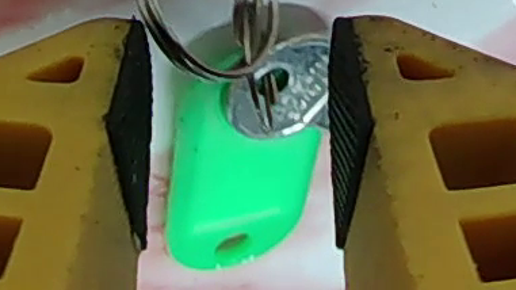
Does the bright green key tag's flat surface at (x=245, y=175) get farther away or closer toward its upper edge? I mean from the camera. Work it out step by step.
Normal (right, down, forward): [0.38, 0.68, -0.63]
Result: closer
